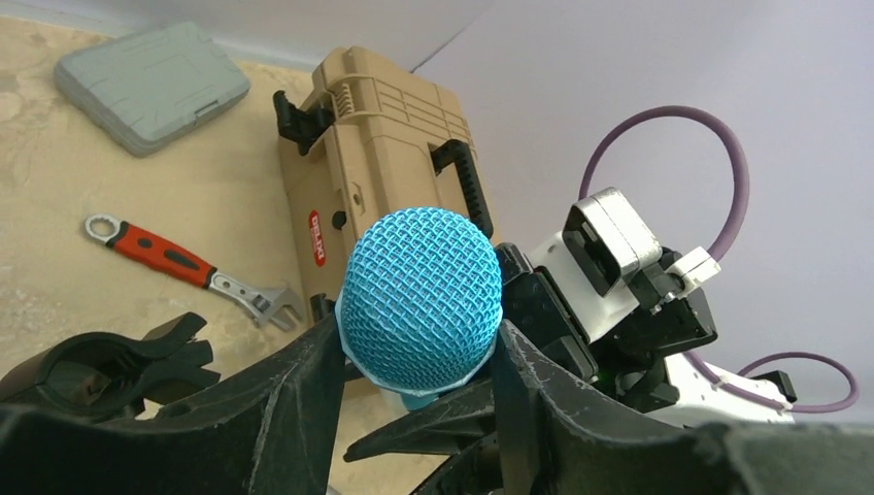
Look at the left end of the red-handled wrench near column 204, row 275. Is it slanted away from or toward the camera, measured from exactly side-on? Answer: Toward the camera.
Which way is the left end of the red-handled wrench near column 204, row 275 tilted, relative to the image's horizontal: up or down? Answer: Up.
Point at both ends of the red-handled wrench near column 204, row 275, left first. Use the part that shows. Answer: column 86, row 219 and column 302, row 321
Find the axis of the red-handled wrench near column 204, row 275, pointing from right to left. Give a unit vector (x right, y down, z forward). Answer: [-0.70, -0.49, -0.52]
